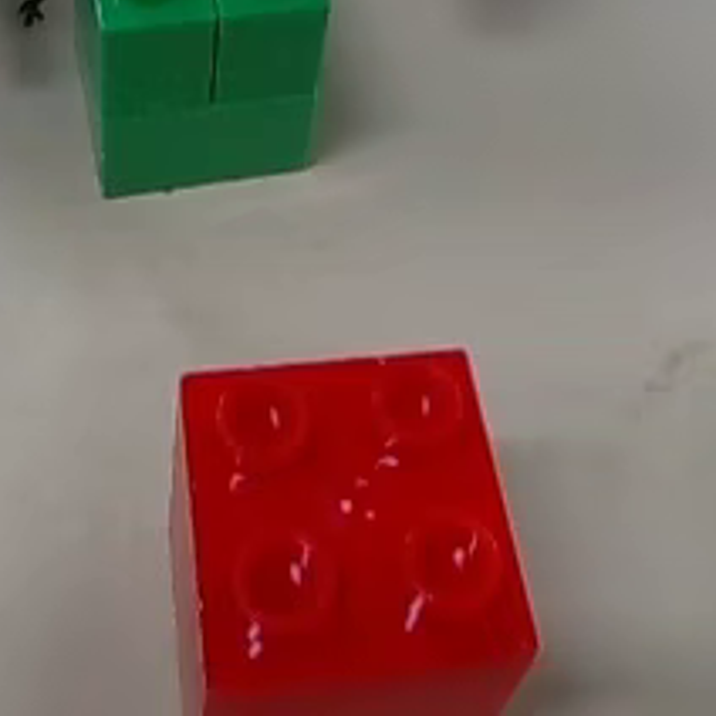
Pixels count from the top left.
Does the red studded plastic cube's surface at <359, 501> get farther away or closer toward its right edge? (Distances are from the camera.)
farther away
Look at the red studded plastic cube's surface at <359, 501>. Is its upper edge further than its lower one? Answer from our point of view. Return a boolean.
true
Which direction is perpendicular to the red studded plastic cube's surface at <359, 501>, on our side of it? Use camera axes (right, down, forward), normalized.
(0.15, -0.43, -0.89)
